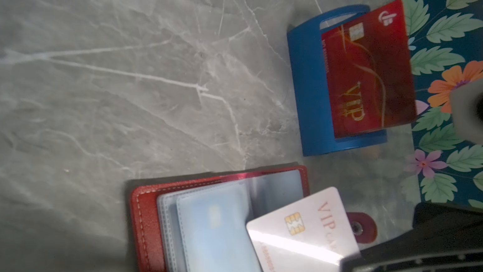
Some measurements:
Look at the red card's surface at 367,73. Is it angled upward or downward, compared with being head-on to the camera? upward
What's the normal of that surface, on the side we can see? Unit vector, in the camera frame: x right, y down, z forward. x=-0.22, y=-0.09, z=-0.97
